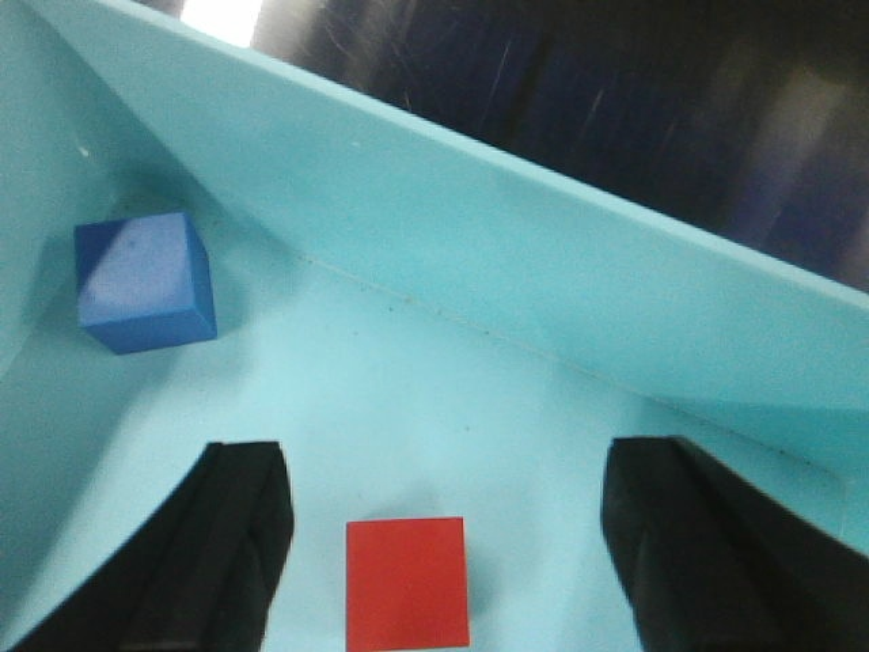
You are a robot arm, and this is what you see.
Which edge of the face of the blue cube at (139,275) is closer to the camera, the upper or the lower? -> lower
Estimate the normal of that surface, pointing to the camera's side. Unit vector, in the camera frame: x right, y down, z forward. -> [0.09, -0.33, -0.94]
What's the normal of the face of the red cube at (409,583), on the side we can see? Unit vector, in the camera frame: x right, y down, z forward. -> [0.08, -0.37, -0.93]
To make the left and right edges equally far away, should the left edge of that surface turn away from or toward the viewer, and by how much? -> turn it away from the viewer by 3 deg
